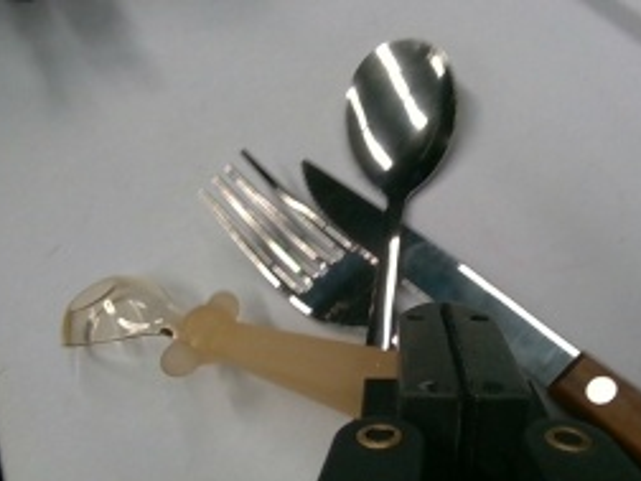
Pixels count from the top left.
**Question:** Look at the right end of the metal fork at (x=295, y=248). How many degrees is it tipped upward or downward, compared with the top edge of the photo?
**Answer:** 39° down

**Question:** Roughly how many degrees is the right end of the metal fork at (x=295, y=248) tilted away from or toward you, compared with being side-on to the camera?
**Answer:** 41° toward

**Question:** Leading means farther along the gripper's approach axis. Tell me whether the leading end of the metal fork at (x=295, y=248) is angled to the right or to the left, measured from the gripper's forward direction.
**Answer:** left

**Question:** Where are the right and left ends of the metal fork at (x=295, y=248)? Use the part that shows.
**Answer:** (x=374, y=313) and (x=210, y=179)

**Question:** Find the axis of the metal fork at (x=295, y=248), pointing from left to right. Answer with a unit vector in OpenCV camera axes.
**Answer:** x=0.62, y=0.48, z=-0.61

